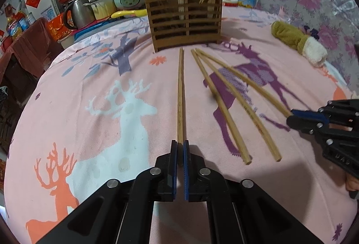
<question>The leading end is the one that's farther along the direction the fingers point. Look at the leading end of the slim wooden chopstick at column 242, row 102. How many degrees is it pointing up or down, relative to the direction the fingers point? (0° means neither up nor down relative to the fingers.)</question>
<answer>Up by 36 degrees</answer>
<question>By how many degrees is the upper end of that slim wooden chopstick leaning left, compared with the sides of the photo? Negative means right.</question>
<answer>38</answer>
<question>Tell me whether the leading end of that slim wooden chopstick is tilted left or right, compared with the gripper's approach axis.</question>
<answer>Left</answer>
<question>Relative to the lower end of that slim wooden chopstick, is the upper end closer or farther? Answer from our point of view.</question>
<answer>Farther</answer>
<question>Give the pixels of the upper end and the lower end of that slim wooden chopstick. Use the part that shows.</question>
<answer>column 196, row 50 and column 281, row 159</answer>
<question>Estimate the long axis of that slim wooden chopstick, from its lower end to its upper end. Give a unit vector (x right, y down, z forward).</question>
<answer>(-0.35, -0.79, 0.51)</answer>
